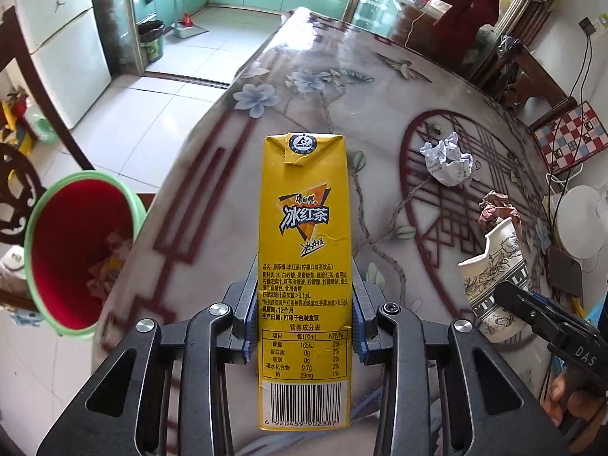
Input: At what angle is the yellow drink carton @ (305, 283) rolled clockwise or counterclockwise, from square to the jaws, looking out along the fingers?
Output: 2 degrees counterclockwise
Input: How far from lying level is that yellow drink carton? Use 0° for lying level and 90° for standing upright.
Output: 13 degrees
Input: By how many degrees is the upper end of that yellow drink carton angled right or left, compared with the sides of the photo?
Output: 2 degrees left
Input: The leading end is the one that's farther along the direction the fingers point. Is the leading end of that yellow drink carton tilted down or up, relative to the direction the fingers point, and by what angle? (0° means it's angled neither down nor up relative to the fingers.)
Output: 60 degrees up
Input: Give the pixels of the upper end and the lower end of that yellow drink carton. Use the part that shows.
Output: (301, 133) and (309, 431)
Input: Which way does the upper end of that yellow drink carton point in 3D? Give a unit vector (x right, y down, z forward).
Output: x=-0.03, y=-0.99, z=0.13
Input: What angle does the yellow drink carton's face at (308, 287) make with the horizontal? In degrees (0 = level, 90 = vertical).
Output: 18 degrees
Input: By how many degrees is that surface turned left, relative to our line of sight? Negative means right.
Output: -1
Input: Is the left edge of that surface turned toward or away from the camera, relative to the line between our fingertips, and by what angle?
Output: 1 degree away
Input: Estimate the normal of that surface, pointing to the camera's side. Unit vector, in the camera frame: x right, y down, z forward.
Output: x=0.01, y=-0.14, z=-0.99
